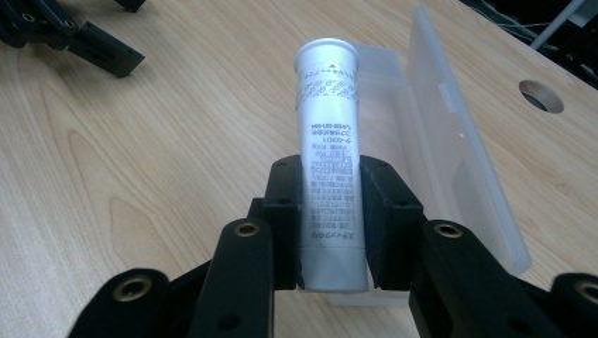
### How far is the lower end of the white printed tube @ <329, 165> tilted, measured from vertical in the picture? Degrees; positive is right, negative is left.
3

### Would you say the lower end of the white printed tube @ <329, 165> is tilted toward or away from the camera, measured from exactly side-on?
Toward

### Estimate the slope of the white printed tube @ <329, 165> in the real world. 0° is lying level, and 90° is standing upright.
15°

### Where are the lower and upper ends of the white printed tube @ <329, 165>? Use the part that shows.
<336, 290> and <322, 39>

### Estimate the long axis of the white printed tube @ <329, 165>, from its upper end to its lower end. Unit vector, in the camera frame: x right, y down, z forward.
[0.02, 0.95, -0.31]

